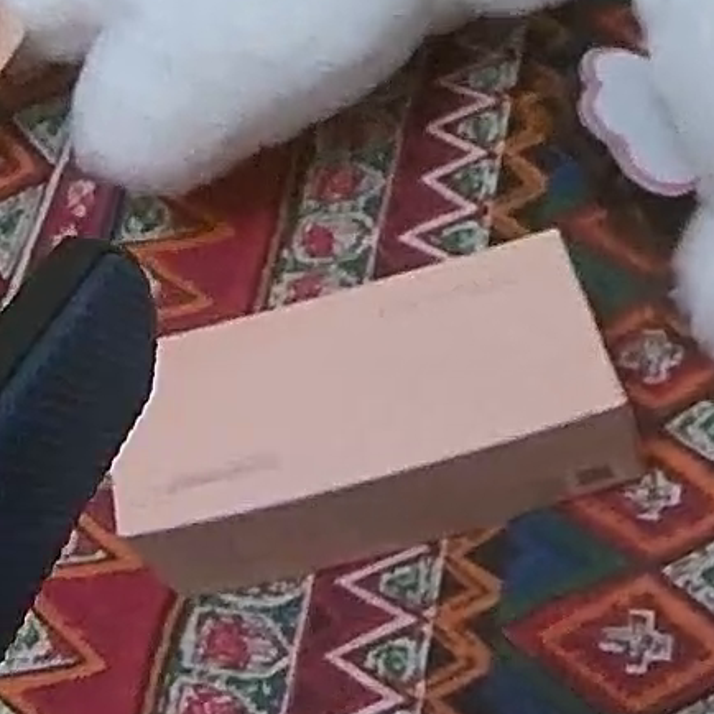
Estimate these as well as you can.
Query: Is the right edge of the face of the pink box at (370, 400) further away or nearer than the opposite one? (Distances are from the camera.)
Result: Nearer
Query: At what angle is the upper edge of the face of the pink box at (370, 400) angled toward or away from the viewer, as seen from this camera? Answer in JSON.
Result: {"direction": "away", "degrees": 27}
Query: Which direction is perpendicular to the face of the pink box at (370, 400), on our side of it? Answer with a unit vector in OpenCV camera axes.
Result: (-0.23, -0.48, -0.85)
